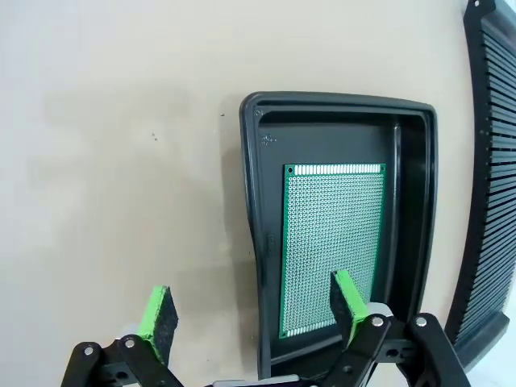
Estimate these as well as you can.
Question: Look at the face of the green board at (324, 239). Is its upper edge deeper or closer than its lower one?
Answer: Closer.

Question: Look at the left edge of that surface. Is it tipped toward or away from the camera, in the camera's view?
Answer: Toward.

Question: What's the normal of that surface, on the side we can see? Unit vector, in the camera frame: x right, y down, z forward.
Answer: [0.36, 0.16, -0.92]

